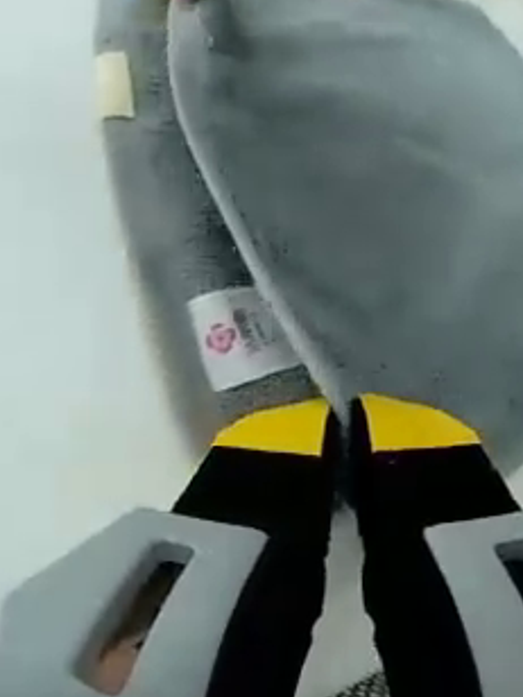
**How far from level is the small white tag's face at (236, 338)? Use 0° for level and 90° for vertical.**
3 deg

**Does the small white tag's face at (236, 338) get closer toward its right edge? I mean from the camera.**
nope

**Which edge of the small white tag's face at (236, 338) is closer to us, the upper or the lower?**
the lower edge

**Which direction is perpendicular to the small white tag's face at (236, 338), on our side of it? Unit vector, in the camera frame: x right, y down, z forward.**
x=0.25, y=-0.36, z=-0.90

